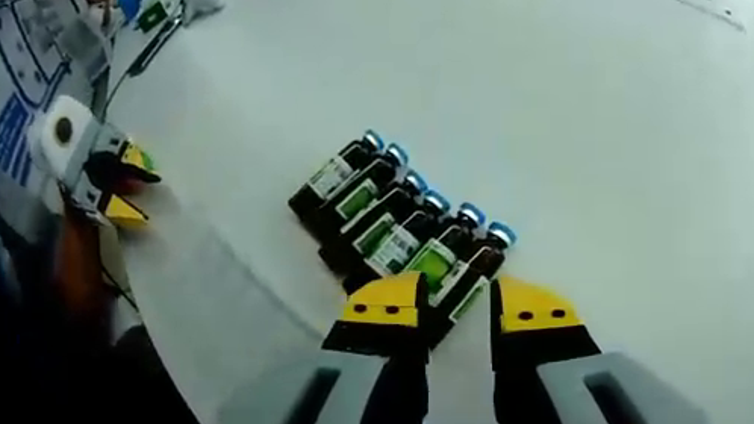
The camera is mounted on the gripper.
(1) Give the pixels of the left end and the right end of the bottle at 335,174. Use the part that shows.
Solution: 294,212 and 378,136
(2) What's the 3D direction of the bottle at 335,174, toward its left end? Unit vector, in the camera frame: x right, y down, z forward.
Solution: [-0.72, 0.69, -0.07]
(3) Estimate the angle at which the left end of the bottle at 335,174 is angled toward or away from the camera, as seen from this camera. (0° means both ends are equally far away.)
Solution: Toward by 3°.
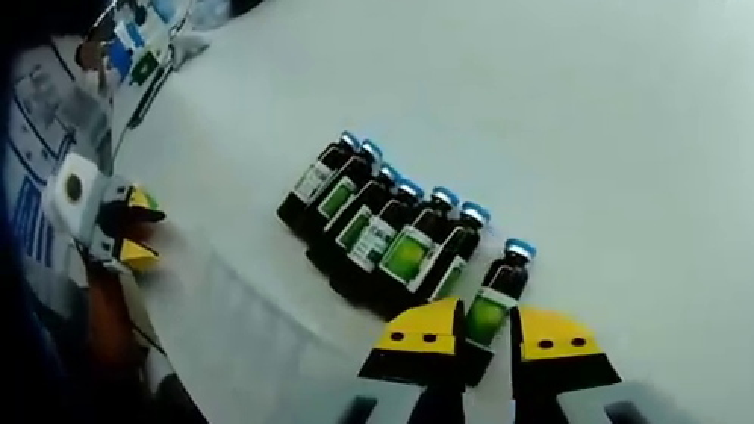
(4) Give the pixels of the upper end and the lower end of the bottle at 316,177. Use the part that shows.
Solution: 353,135 and 281,220
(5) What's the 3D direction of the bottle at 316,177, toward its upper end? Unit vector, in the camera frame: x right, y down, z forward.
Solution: [0.63, -0.77, 0.07]
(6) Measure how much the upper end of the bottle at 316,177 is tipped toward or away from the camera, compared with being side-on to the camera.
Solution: Away by 2°.
